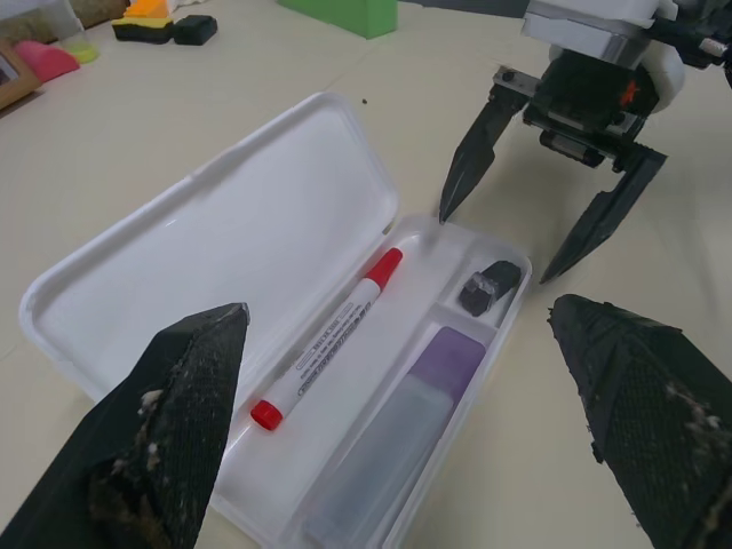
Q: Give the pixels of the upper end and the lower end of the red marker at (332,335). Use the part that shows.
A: (399,250) and (261,425)
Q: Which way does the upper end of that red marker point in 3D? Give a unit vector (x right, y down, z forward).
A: x=0.52, y=-0.64, z=0.57
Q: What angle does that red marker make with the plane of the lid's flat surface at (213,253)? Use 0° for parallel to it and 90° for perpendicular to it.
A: 2 degrees.
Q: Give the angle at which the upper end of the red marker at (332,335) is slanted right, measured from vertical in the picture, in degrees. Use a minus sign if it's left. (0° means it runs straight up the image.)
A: 38
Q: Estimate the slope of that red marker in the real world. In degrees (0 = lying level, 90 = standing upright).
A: 0 degrees.
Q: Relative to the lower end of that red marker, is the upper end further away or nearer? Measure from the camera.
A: Further away.
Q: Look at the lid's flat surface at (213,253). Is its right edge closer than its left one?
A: No.
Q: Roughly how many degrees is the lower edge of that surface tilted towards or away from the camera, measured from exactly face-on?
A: 8 degrees towards.
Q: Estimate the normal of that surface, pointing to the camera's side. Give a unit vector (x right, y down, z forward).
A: x=0.72, y=-0.08, z=-0.69
